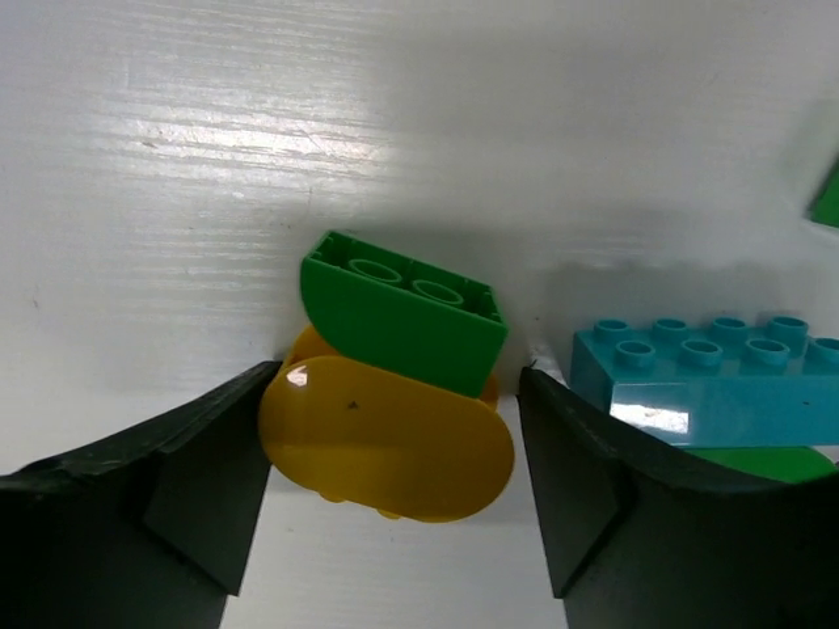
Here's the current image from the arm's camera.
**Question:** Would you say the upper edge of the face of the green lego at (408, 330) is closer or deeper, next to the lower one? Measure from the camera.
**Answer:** closer

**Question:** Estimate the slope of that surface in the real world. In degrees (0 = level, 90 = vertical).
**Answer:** 5°

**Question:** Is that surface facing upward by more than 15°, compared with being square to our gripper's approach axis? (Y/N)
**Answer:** Y

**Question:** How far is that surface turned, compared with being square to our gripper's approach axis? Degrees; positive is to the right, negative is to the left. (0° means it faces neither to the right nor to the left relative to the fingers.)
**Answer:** -4

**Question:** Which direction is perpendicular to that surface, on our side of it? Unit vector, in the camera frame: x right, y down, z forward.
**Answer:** [-0.07, 0.27, -0.96]

